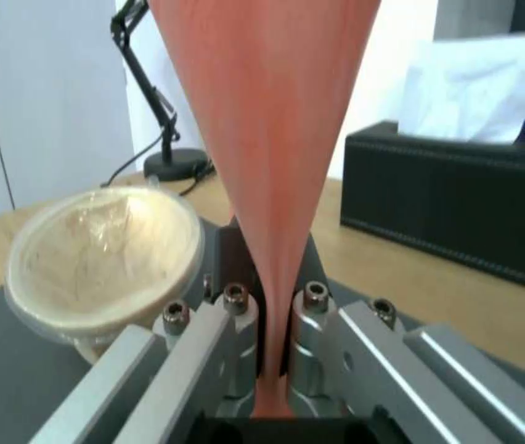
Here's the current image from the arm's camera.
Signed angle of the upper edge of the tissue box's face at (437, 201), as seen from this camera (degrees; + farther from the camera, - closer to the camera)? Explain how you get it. Normal (right, down, forward): x=-0.65, y=0.22, z=-0.73
Result: -11
